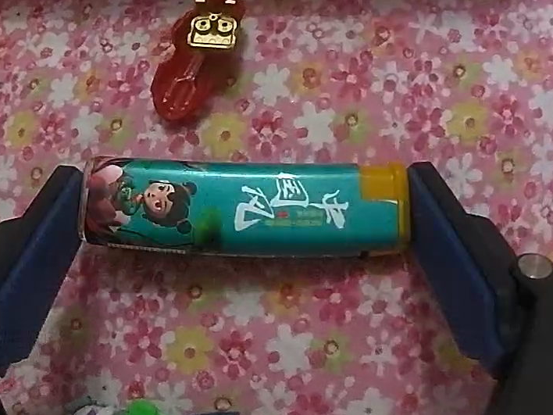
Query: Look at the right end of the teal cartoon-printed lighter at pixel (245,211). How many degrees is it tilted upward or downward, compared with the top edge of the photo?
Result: downward by 1°
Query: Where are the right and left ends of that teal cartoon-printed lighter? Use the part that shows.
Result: (409,206) and (82,201)
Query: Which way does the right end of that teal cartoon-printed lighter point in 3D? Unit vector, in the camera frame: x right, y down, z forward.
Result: [1.00, 0.00, 0.02]
